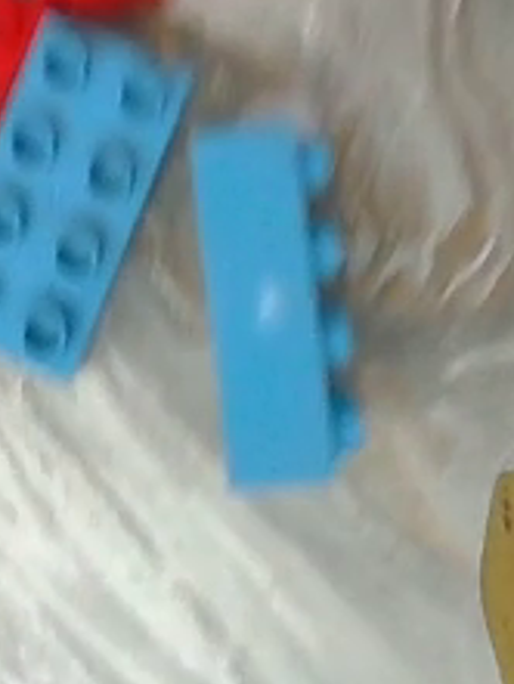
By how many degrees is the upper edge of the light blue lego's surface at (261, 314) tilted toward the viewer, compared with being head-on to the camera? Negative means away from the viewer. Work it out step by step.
Normal (right, down, forward): (-0.06, 0.12, -0.99)
Result: 6

